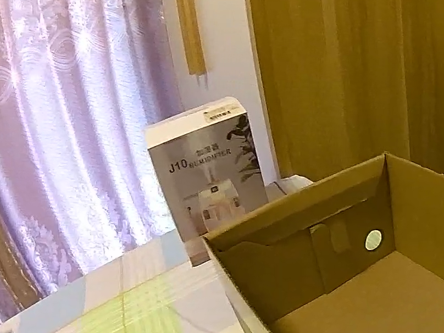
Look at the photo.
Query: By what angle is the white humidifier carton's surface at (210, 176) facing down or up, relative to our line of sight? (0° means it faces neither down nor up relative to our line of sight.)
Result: 18 degrees down.
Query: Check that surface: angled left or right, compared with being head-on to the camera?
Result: Right.
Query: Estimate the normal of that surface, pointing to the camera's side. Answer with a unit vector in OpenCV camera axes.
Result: x=0.17, y=0.28, z=-0.94
